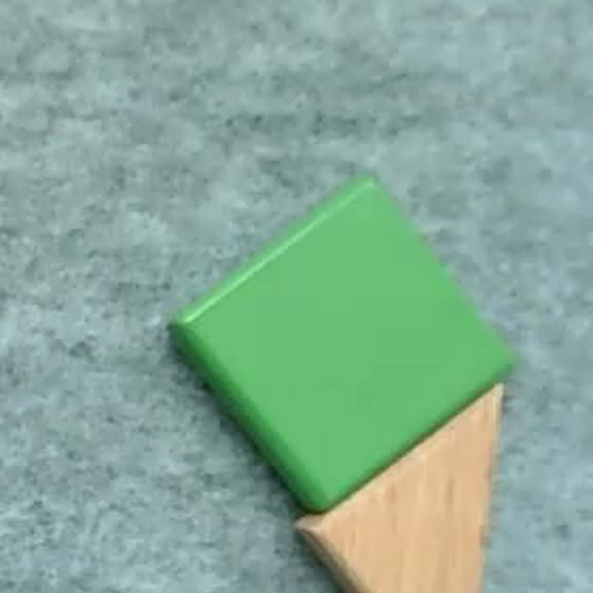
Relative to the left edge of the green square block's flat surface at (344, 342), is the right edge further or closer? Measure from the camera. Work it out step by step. Normal (right, down, forward): (0.35, -0.13, -0.93)
Result: further
